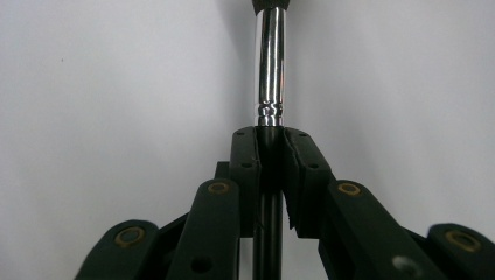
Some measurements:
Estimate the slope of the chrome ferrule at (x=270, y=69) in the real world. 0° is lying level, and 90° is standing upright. 2 degrees
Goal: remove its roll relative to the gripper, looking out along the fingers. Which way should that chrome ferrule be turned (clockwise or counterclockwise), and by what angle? turn it counterclockwise by 2 degrees
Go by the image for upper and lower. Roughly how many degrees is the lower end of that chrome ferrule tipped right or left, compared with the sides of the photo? left by 2 degrees
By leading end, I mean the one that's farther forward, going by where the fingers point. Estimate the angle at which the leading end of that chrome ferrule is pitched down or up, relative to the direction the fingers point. up by 74 degrees
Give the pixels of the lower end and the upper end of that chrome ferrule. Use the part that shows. (x=267, y=125) and (x=273, y=7)
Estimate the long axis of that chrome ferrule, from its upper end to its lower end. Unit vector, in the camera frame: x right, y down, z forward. x=-0.04, y=1.00, z=0.03
